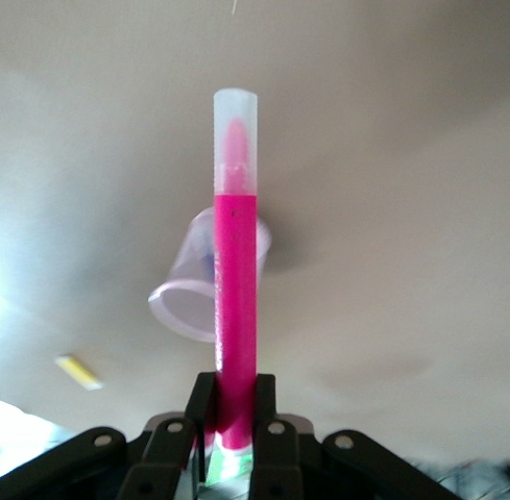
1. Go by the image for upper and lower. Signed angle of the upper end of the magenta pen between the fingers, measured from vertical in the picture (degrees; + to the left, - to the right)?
0
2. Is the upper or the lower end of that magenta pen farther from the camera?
The lower end.
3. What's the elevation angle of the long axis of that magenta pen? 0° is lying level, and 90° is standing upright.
43°.
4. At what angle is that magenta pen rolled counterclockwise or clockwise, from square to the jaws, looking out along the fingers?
1° clockwise.
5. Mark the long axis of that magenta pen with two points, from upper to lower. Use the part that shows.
(234, 89) and (236, 452)
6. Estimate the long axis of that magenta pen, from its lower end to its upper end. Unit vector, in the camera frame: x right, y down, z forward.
(0.00, -1.00, -0.07)
